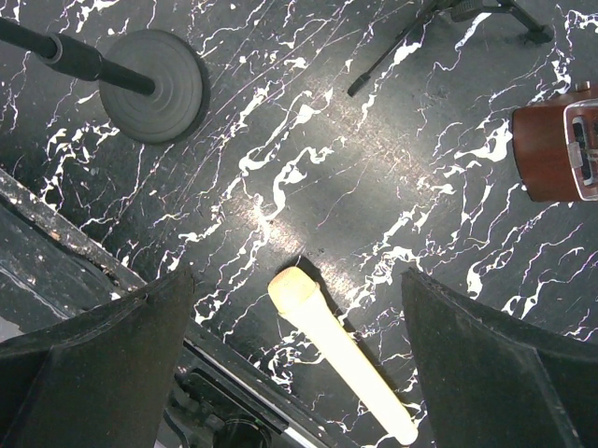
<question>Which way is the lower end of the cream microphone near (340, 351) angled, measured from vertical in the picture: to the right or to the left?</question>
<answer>Right.</answer>
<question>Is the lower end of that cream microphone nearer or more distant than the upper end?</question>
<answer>More distant.</answer>
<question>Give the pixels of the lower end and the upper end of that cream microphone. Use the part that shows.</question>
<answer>(413, 441) and (278, 274)</answer>
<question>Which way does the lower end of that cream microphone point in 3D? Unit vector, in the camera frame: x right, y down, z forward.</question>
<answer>(0.59, 0.78, 0.20)</answer>
